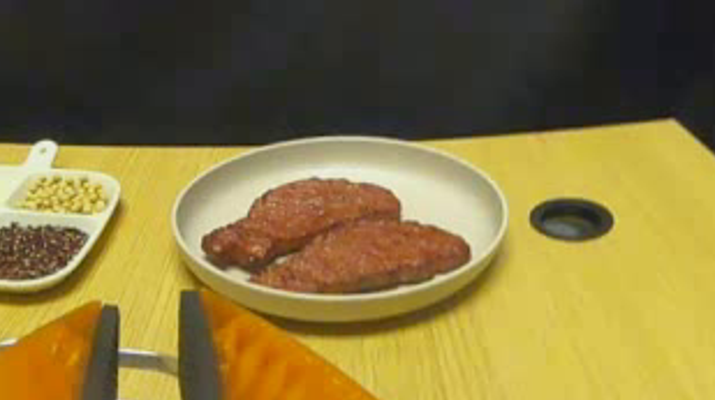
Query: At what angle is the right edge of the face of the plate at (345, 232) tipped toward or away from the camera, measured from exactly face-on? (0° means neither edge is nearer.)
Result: 2 degrees away
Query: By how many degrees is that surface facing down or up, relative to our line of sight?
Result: 56 degrees up
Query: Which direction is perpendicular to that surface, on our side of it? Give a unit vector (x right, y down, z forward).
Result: [0.02, -0.85, -0.52]
